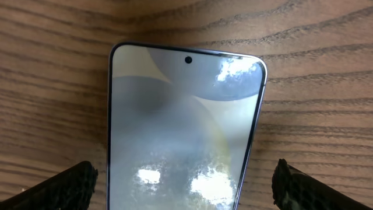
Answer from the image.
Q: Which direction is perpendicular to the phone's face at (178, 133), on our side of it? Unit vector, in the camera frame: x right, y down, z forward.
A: [-0.06, 0.24, -0.97]
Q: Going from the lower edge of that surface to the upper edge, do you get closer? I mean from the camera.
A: yep
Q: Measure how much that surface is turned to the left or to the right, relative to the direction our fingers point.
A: 3 degrees left
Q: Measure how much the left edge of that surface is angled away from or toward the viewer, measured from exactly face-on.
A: 6 degrees away
